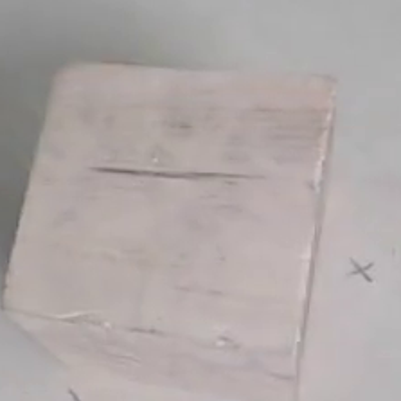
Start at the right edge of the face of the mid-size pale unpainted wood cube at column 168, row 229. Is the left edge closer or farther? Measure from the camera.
farther
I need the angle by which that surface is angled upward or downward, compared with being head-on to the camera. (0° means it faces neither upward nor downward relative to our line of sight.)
up by 22°
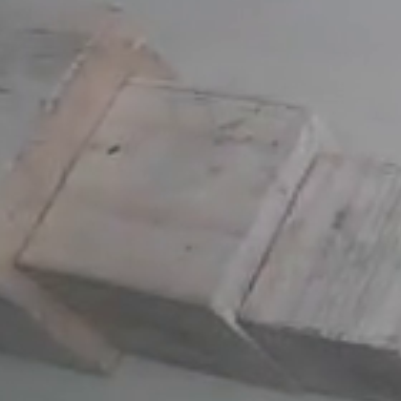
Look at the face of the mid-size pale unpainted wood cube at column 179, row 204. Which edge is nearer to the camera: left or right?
right
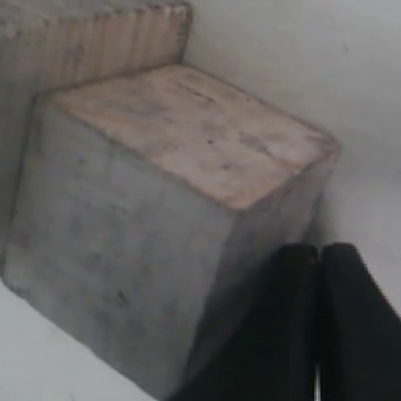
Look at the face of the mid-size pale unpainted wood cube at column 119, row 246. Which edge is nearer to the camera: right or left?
right
